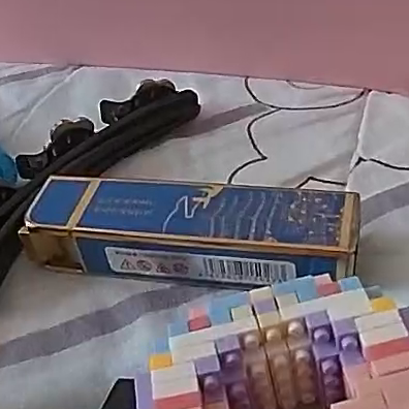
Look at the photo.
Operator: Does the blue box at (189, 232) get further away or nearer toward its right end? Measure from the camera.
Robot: Nearer
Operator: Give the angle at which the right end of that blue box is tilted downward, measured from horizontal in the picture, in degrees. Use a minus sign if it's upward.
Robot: 3
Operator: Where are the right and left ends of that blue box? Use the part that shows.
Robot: (358, 241) and (21, 222)
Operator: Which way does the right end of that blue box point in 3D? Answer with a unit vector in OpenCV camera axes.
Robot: (0.96, 0.05, -0.27)
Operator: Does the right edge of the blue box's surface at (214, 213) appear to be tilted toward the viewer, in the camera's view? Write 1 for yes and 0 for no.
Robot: 1
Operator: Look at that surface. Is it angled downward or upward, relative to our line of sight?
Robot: Up
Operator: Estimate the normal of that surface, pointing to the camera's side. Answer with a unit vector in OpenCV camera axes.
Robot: (-0.14, -0.72, -0.68)
